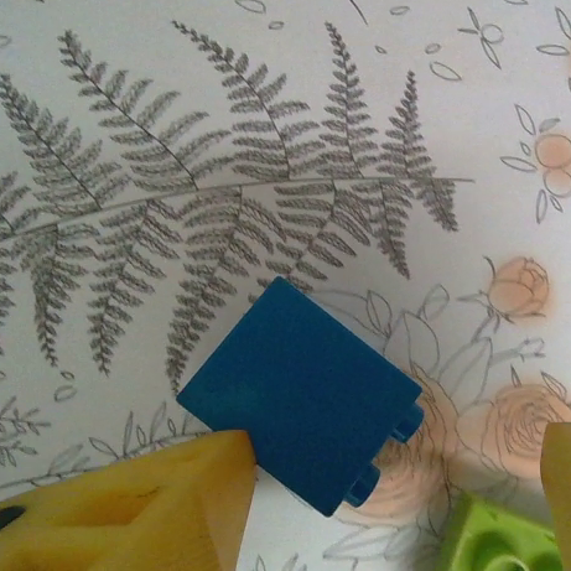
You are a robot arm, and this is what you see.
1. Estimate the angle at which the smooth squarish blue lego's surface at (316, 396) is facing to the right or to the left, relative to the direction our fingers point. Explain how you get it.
Normal (right, down, forward): x=-0.16, y=0.01, z=-0.99
Fingers: x=0.19, y=-0.46, z=0.87
Result: Right by 4 degrees
